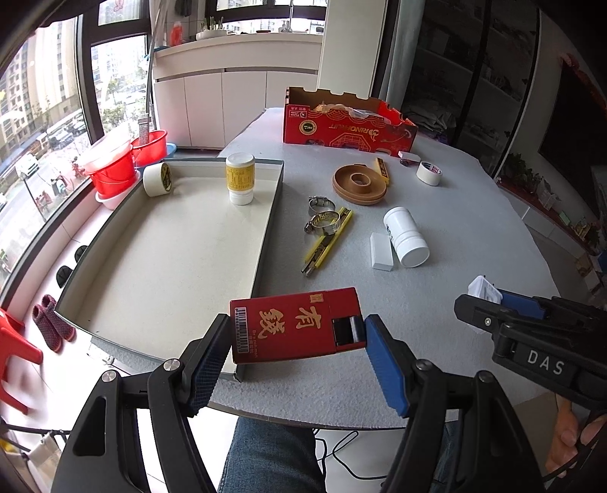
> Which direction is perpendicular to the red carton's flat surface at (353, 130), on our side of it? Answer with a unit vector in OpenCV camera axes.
x=0.04, y=0.76, z=-0.64
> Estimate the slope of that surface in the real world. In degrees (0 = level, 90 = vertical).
89 deg
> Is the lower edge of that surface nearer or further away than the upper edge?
further away
